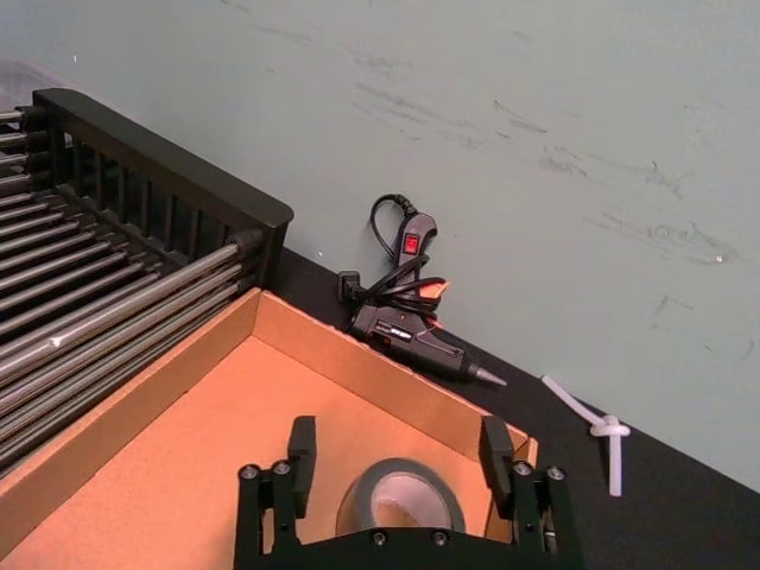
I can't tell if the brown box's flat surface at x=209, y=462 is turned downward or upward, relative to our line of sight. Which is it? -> Upward
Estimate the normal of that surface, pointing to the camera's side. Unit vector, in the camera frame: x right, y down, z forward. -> (0.31, -0.78, -0.54)
